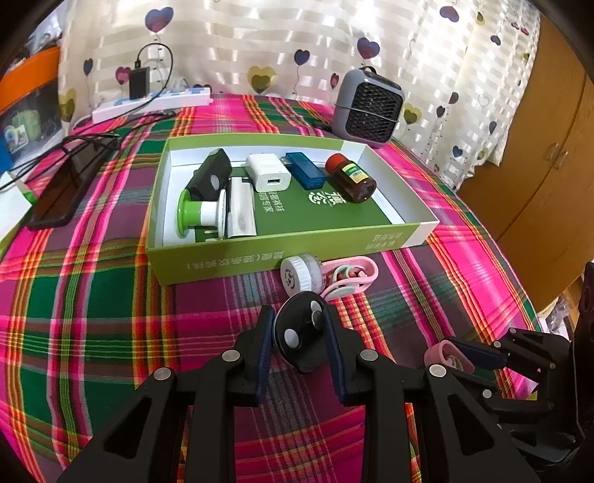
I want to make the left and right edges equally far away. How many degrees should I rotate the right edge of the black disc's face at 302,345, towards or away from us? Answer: turn it towards us by 27 degrees
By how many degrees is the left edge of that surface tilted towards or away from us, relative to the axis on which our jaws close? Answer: towards us by 24 degrees
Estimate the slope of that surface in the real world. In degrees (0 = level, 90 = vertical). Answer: 26 degrees
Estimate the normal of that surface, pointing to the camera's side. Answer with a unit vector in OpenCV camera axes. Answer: (0.43, -0.28, -0.86)
